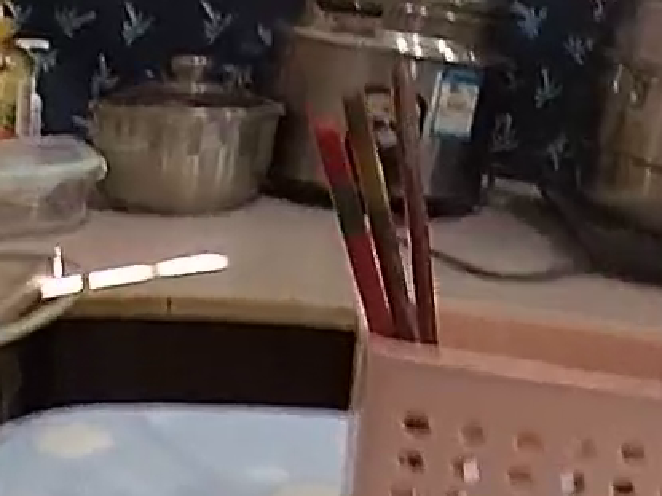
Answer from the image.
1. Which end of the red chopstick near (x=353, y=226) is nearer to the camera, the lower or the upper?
Upper
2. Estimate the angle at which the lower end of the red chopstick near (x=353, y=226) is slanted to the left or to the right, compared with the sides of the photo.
Right by 15°
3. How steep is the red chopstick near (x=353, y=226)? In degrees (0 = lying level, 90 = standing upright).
65°
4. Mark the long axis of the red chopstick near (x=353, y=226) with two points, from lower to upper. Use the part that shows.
(x=382, y=337) and (x=323, y=115)
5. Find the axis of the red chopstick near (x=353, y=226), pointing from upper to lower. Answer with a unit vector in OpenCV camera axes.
[0.24, 0.84, 0.48]
